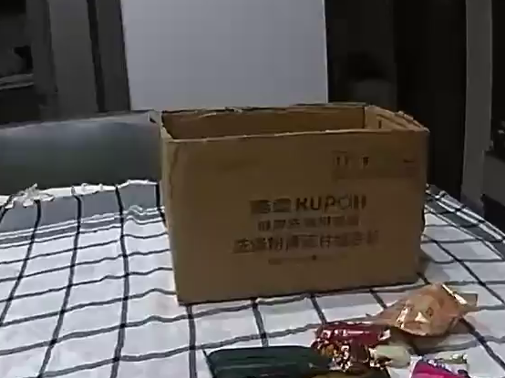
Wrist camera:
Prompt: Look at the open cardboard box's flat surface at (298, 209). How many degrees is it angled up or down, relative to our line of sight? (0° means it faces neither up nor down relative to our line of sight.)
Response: down by 21°

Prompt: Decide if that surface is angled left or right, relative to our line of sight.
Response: right

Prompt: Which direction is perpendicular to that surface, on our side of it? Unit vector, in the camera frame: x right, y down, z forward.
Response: x=0.18, y=0.31, z=-0.93

